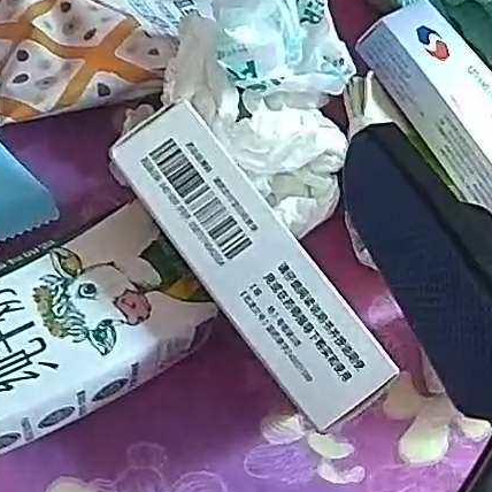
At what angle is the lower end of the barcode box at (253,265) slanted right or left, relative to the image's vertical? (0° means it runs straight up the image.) Right by 38°.
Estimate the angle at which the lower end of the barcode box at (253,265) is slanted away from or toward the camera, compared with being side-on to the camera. 0°.
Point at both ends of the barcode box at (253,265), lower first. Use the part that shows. (363,406) and (141,121)
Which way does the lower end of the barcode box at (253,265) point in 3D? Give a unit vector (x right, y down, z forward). x=0.61, y=0.79, z=-0.04
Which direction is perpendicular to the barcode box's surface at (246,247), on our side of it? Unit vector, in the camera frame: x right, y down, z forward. x=0.07, y=-0.10, z=-0.99
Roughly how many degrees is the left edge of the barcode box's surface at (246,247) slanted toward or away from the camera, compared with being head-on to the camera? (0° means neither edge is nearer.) Toward by 4°.
